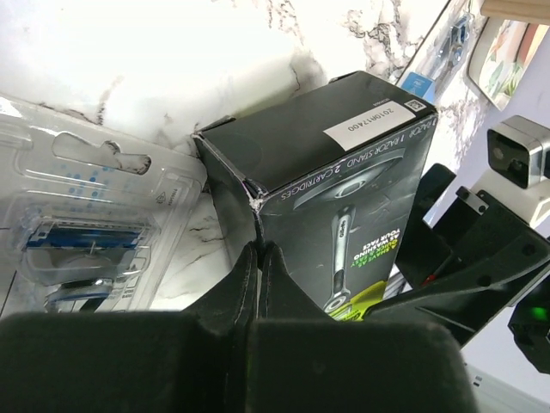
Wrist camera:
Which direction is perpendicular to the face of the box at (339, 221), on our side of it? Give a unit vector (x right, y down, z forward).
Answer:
[0.51, 0.58, -0.64]
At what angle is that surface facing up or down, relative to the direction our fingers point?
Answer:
Up by 7 deg.
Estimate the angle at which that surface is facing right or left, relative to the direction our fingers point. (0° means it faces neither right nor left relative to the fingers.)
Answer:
Right by 31 deg.
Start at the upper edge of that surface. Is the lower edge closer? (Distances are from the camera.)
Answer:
No.
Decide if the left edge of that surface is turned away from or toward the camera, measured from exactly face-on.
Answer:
Toward.
